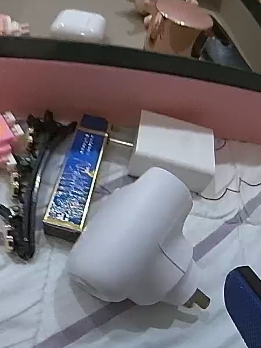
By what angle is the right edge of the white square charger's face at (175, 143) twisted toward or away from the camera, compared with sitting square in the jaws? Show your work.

Normal (right, down, forward): (0.23, -0.56, -0.80)
Line between the fingertips: (0.99, 0.01, 0.15)
Result: Away from the camera by 6°.

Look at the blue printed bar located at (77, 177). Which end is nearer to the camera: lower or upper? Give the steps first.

Ends: lower (58, 238); upper (97, 116)
Axis, upper to lower (right, down, forward): (-0.16, 0.79, -0.59)
Result: The lower end.

